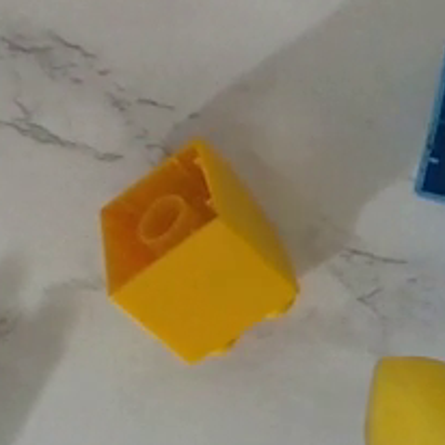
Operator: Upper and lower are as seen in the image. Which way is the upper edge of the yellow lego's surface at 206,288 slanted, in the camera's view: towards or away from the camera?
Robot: Towards the camera
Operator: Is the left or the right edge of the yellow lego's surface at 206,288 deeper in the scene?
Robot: The right edge
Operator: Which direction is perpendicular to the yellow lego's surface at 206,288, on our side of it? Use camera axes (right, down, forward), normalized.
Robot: x=0.17, y=0.60, z=-0.78
